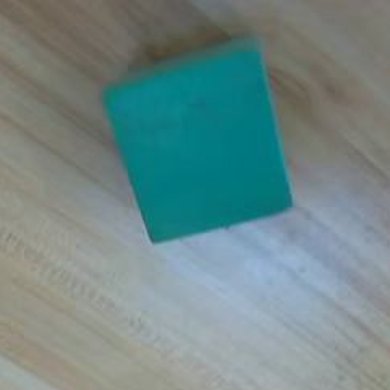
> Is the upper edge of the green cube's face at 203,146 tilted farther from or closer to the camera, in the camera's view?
closer to the camera
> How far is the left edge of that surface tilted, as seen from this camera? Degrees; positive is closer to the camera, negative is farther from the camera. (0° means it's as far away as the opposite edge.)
-5
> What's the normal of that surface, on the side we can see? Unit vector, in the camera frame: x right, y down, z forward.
x=-0.09, y=0.27, z=-0.96
